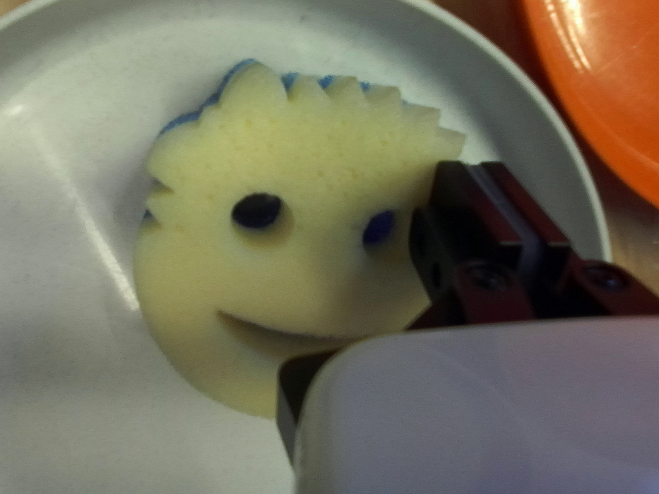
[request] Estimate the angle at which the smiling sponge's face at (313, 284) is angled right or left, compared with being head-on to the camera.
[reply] right by 9°
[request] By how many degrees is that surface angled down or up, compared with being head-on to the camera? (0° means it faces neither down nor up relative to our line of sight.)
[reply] down by 29°
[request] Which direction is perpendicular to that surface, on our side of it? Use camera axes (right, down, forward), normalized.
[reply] (0.16, 0.43, -0.89)
